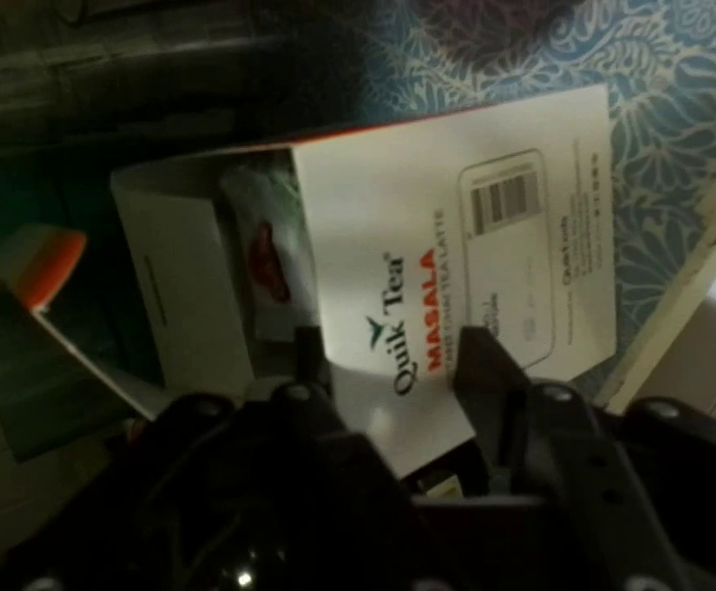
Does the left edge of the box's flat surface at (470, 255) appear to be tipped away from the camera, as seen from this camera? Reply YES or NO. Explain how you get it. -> Normal (right, down, forward): (0.63, 0.13, -0.76)
Result: NO
